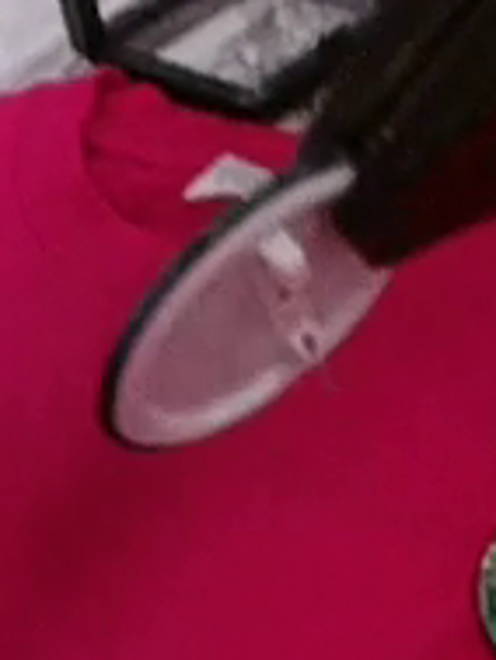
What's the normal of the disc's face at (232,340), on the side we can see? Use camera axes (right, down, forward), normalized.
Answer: (0.49, 0.57, -0.66)
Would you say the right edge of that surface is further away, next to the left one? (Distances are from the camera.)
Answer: yes
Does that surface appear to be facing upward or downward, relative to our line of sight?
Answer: downward
